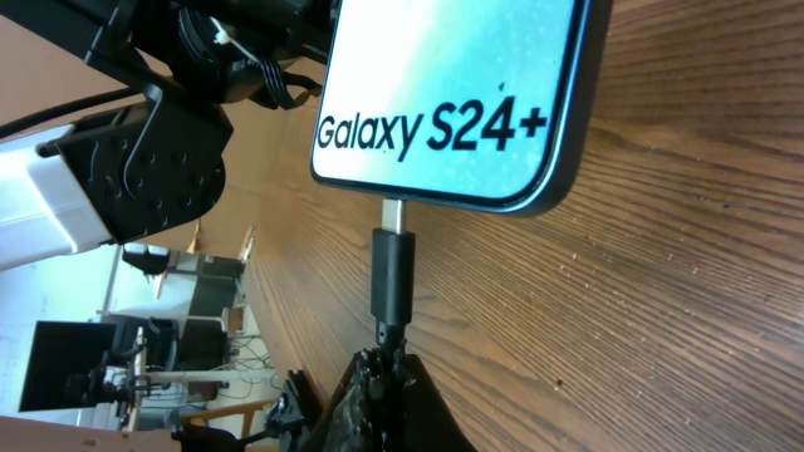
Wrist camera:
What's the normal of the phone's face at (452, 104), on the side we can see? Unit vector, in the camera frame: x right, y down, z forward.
(-0.73, -0.08, -0.68)

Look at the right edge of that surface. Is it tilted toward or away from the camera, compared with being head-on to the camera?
toward

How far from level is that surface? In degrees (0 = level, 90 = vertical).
11°

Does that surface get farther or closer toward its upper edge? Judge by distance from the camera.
farther

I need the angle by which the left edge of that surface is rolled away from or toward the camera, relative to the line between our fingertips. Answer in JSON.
{"direction": "away", "degrees": 47}

